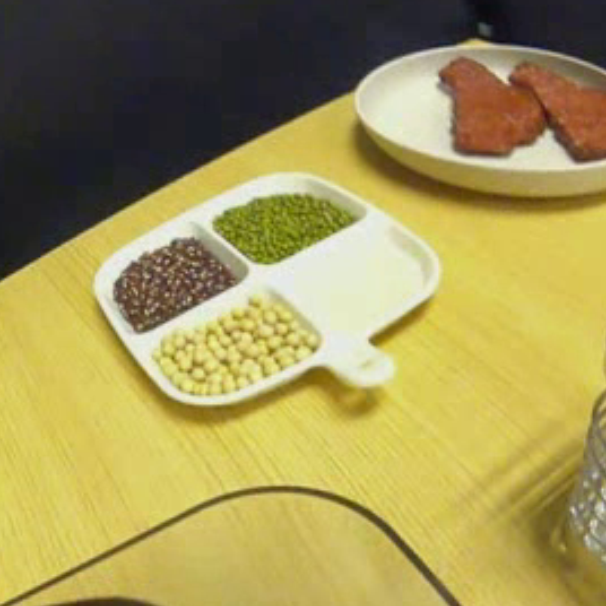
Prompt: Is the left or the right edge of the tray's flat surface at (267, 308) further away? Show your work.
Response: Normal (right, down, forward): (-0.26, -0.73, -0.63)
Result: The left edge.

